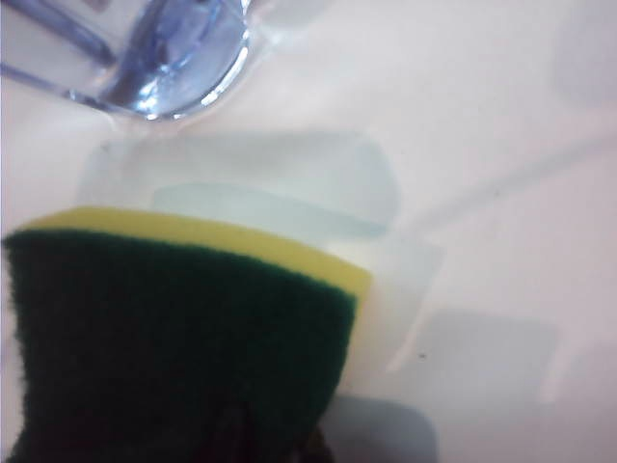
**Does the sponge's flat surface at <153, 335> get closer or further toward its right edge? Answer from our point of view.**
closer

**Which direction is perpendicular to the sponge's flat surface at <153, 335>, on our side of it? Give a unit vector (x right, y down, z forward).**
[-0.32, -0.05, -0.95]

